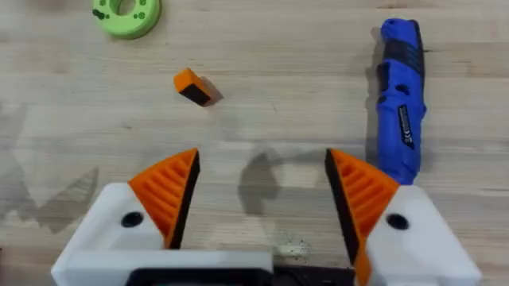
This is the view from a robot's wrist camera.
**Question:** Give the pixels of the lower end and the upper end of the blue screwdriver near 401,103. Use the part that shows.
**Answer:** 397,183 and 405,17

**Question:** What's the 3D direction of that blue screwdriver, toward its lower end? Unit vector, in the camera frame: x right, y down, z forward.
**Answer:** (-0.11, 0.99, -0.10)

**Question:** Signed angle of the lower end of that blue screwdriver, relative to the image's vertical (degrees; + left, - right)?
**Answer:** 3

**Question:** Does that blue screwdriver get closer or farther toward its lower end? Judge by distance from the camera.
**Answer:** Closer.

